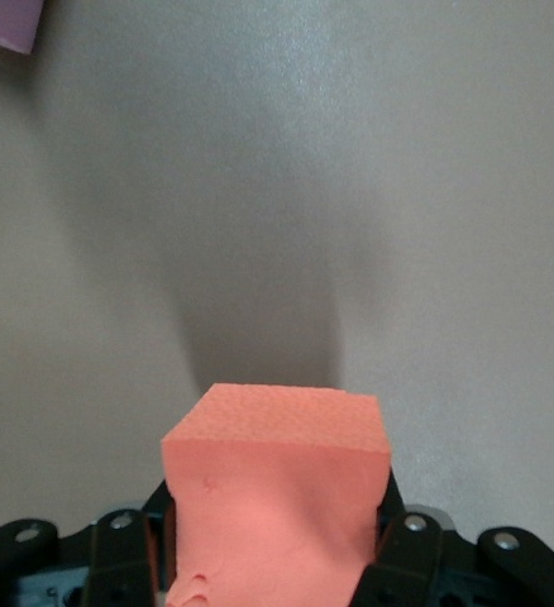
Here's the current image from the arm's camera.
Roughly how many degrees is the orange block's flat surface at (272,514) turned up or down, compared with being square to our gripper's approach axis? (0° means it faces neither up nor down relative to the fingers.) up by 2°
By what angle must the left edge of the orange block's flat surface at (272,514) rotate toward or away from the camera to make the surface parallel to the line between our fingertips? 0°
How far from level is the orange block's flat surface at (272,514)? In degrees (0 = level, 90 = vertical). 4°
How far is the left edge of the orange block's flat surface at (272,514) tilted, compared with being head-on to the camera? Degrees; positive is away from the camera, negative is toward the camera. 6
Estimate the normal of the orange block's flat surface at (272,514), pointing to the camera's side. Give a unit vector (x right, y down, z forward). [-0.09, 0.04, -1.00]
